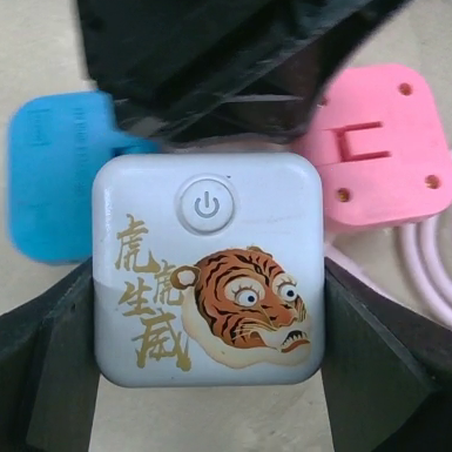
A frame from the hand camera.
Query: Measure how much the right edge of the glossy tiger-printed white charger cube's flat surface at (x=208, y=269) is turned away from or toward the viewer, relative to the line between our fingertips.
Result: Away from the viewer by 3°
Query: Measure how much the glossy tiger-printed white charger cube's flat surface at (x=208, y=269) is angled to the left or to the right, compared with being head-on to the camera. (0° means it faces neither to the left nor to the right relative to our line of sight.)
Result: To the right by 2°
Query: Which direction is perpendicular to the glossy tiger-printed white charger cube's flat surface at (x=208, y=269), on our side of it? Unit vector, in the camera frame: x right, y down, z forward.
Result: [0.06, -0.09, -0.99]
